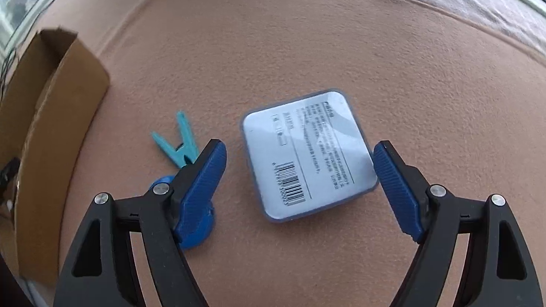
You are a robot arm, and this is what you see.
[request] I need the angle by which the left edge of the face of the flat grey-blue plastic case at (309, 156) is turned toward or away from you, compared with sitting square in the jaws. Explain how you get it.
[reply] Normal (right, down, forward): [-0.11, -0.25, -0.96]
Line between the fingertips: [0.99, 0.02, -0.11]
Result: away from me by 1°
